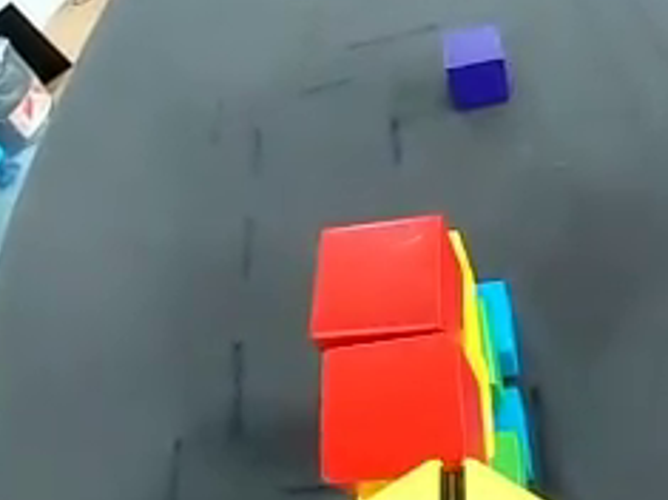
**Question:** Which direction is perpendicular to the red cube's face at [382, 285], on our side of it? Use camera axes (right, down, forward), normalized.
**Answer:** x=-0.34, y=-0.53, z=-0.78

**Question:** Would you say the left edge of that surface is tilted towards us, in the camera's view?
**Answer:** no

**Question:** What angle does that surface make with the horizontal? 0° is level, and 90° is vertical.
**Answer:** 1 deg

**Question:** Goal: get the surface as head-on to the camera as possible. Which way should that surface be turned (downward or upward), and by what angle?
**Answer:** turn it 30 deg downward

